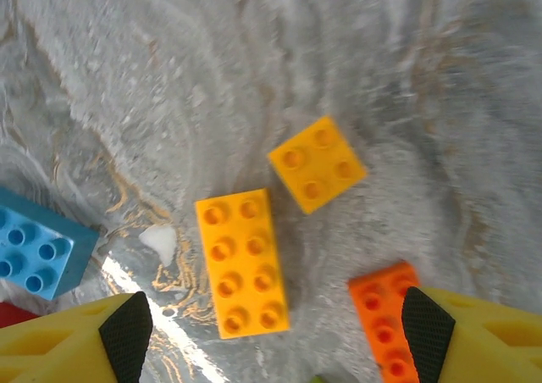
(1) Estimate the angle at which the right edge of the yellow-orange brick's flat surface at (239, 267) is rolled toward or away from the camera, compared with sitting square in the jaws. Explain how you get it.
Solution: Normal (right, down, forward): x=-0.05, y=0.07, z=-1.00
Line between the fingertips: x=1.00, y=-0.02, z=-0.01
Result: 2° toward the camera
